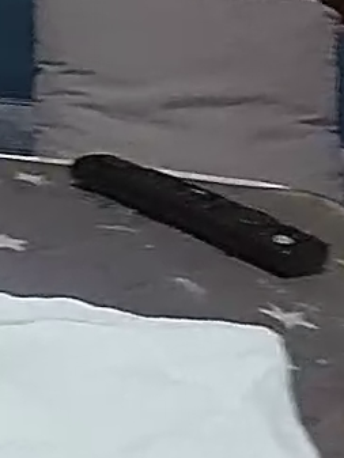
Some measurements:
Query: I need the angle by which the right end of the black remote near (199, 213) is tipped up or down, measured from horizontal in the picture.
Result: down by 24 deg
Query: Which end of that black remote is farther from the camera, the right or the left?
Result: the left end
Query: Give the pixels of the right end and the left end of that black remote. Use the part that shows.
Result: (322, 272) and (74, 159)
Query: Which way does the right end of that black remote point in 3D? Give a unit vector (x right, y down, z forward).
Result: x=0.71, y=0.33, z=-0.62
